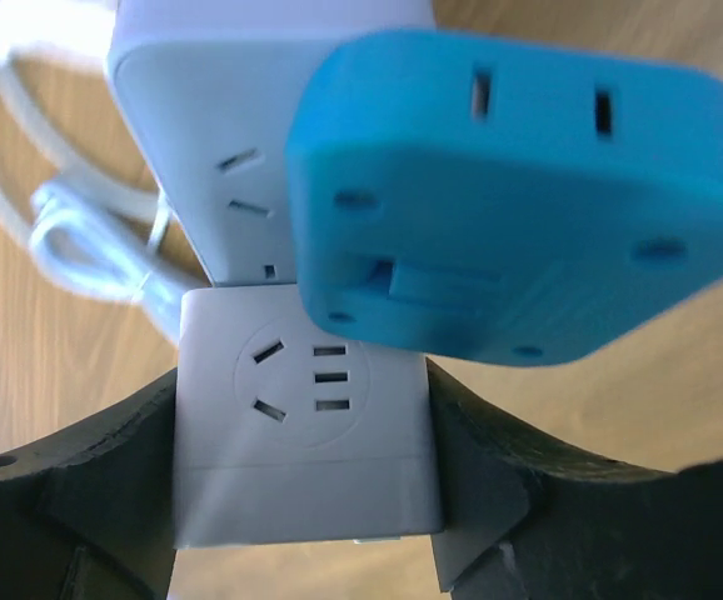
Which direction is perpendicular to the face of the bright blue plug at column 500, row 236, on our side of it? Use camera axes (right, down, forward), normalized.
(-0.15, 0.88, -0.44)

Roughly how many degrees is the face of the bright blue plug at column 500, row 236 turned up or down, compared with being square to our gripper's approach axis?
down by 14 degrees

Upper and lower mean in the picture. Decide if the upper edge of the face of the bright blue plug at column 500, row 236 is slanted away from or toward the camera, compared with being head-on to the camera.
toward

